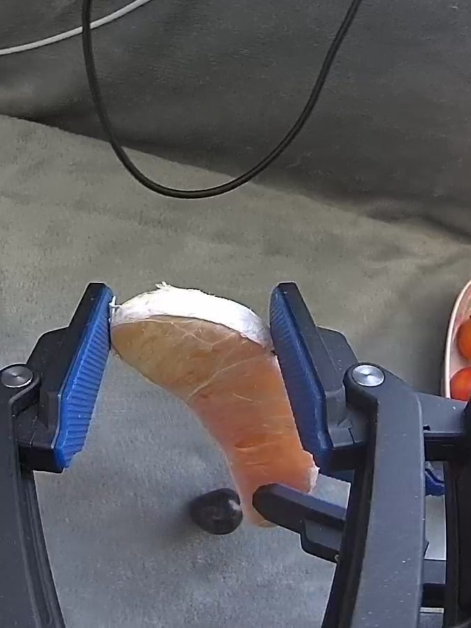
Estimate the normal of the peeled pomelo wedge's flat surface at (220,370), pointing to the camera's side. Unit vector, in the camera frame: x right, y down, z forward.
(0.07, 0.42, -0.91)
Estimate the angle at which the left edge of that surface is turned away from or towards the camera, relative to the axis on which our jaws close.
2 degrees away
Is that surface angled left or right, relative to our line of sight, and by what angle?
3 degrees right
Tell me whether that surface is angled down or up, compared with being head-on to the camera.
down
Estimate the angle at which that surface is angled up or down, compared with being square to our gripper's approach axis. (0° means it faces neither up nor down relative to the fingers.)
8 degrees up
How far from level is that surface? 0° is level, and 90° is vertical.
42 degrees
